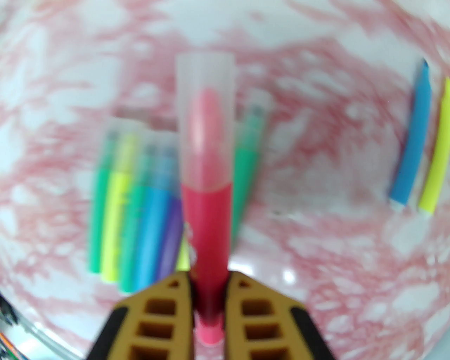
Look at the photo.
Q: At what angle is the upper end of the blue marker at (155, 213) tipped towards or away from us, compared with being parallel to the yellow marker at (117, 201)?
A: 0 deg.
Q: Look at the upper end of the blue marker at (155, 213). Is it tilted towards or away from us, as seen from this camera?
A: Towards.
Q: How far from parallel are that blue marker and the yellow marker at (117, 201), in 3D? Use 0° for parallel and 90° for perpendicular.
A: 1 deg.
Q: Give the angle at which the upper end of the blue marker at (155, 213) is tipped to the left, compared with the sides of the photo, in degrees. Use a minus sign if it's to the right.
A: -11
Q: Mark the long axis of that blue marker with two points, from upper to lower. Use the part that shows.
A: (173, 133) and (141, 292)
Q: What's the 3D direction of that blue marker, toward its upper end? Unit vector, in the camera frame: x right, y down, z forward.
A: (0.25, -0.96, -0.11)
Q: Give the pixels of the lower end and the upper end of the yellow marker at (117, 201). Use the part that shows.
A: (107, 281) and (135, 120)
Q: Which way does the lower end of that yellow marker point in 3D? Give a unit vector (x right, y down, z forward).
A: (-0.27, 0.96, 0.11)
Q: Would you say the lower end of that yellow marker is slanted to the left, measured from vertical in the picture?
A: Yep.
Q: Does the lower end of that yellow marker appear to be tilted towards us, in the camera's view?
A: Nope.
